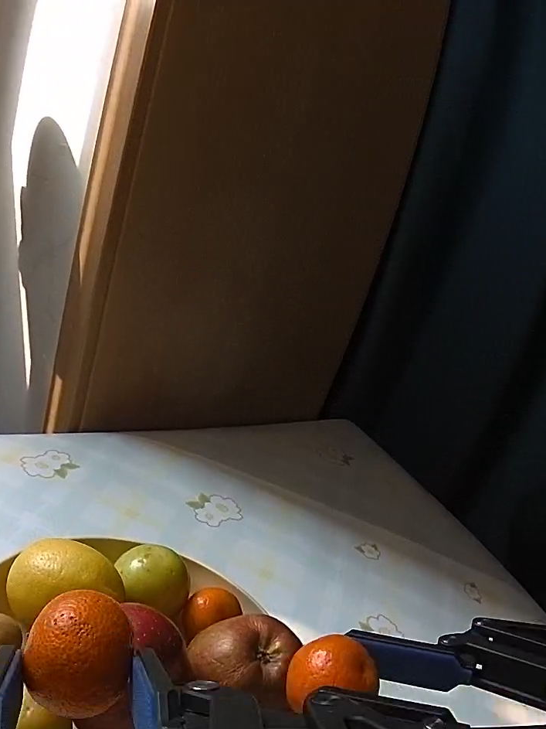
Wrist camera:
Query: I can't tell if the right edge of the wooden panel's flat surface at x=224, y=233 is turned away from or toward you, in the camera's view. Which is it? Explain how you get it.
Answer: Normal (right, down, forward): [0.56, 0.47, -0.68]
Result: away
